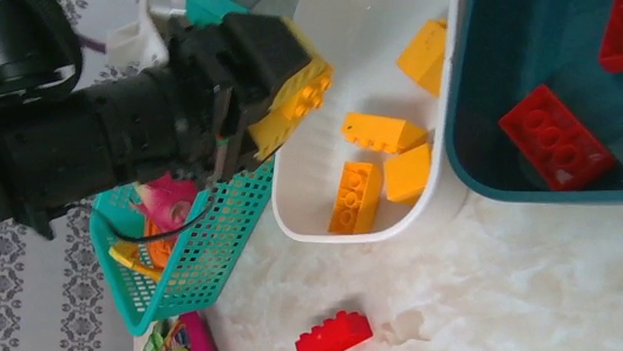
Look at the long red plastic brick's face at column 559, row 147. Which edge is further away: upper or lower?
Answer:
the upper edge
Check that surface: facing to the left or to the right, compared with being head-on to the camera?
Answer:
to the left
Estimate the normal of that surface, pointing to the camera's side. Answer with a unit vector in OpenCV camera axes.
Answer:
x=-0.73, y=-0.18, z=-0.66
